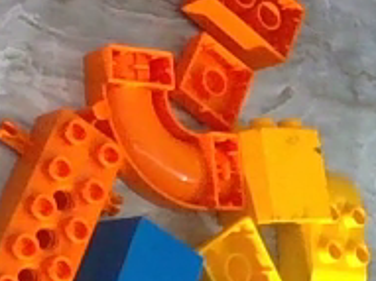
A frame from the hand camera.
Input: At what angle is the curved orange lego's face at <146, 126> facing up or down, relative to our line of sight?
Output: Up by 7°
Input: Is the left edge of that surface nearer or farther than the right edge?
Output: Nearer
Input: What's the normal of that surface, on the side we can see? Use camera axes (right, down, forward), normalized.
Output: (0.59, -0.09, -0.80)
